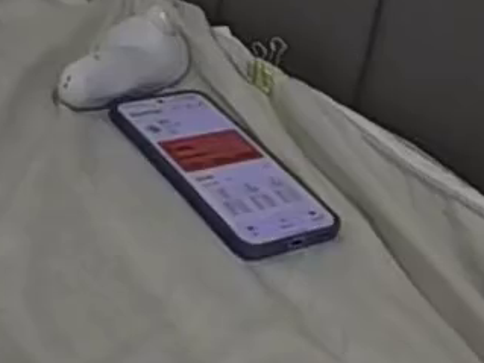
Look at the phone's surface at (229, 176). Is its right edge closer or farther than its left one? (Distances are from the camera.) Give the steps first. Normal (right, down, forward): x=0.23, y=-0.82, z=-0.52
Result: farther
